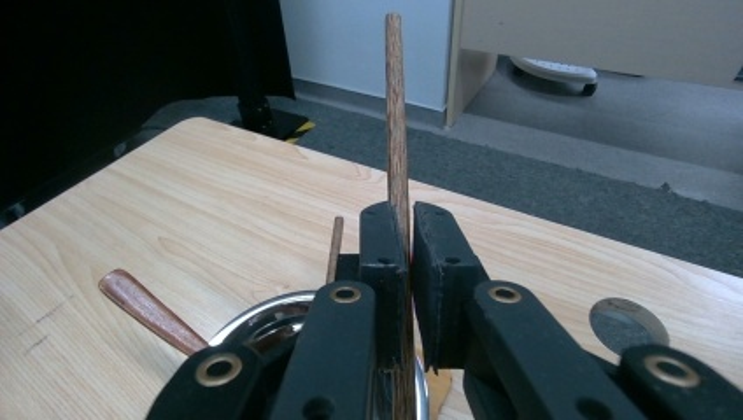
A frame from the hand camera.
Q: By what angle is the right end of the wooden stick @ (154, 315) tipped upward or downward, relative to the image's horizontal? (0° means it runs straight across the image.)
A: downward by 39 degrees
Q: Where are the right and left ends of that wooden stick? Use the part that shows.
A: (200, 351) and (106, 276)
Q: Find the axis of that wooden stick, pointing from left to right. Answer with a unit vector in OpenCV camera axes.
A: (0.79, 0.61, -0.02)
